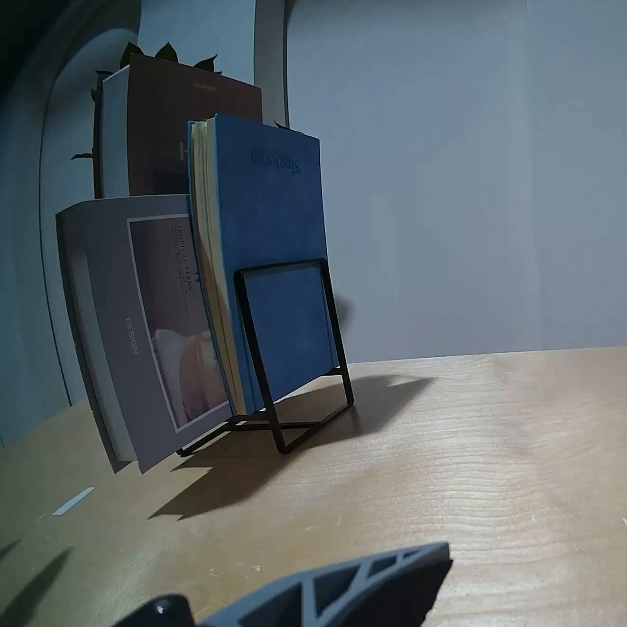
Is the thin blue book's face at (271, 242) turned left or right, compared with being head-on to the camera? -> Right.
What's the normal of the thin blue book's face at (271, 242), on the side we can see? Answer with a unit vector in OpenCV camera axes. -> [0.77, 0.00, -0.64]
